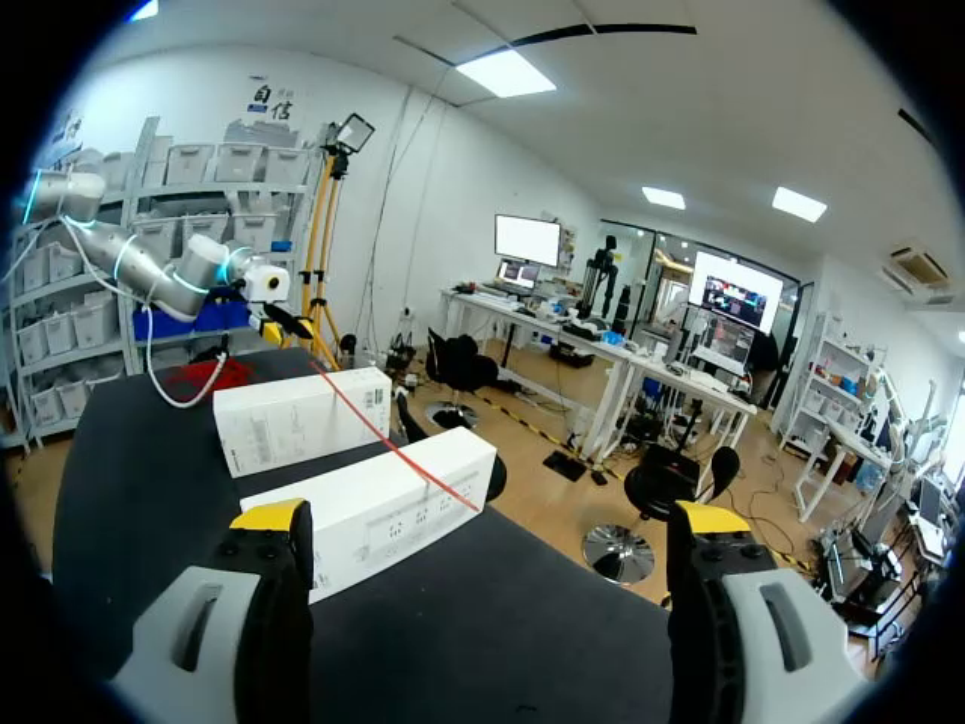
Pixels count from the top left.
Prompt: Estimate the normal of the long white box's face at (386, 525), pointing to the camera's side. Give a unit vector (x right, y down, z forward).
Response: [0.72, 0.33, -0.60]

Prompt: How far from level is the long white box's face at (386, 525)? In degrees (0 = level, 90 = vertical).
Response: 89 deg

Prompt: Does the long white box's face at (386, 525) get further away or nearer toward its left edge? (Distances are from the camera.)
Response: nearer

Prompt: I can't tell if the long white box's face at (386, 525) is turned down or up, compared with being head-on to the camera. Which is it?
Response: down

